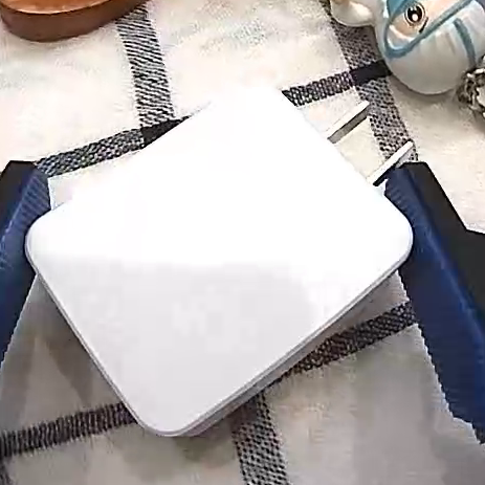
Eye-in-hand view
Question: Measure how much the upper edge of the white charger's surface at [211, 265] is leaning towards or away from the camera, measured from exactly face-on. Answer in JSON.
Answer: {"direction": "away", "degrees": 15}

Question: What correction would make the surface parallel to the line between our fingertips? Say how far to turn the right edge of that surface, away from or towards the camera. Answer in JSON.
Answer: {"turn": "away", "degrees": 5}

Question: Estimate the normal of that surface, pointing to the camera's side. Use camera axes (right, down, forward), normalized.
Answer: x=-0.03, y=-0.30, z=-0.95

